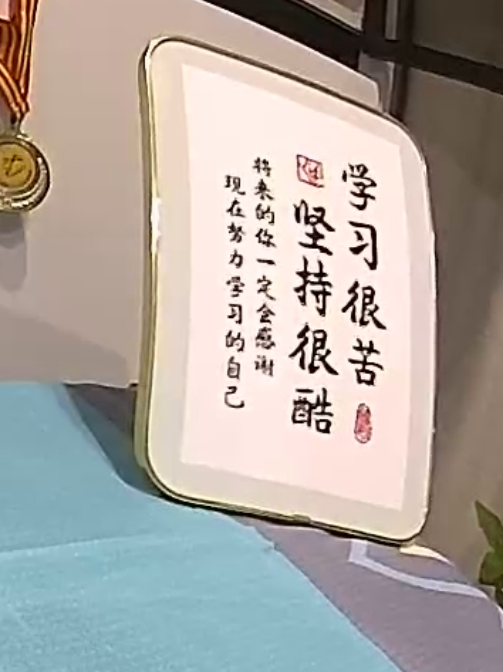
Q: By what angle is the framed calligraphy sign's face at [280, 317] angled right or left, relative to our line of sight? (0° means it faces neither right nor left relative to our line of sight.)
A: 34° right
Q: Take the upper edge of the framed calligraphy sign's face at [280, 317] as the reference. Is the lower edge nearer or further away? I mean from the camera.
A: nearer
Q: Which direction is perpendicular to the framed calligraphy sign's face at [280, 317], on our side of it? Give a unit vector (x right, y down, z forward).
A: (0.52, -0.14, -0.84)
